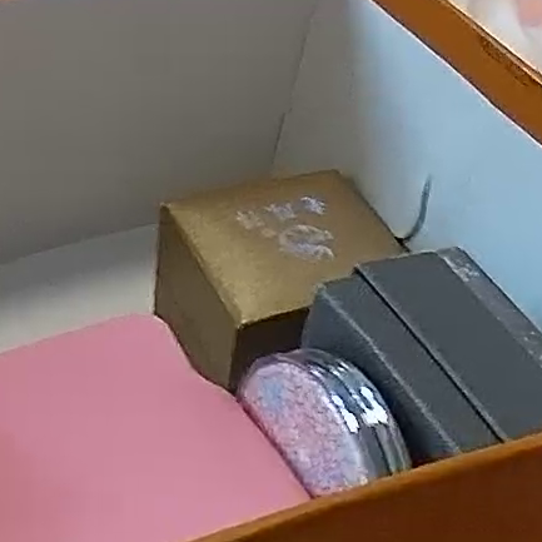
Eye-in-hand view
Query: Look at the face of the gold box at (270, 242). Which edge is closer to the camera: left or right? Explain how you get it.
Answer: Normal (right, down, forward): [0.09, -0.76, -0.64]
Result: the left edge
